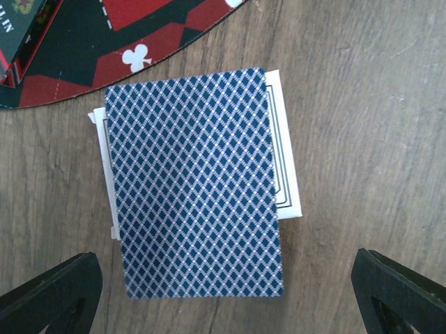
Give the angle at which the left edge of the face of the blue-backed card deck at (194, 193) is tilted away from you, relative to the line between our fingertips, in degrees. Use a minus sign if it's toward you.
7
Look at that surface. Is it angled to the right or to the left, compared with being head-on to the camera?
left
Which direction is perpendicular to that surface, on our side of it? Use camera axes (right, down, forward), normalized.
[-0.13, 0.05, -0.99]
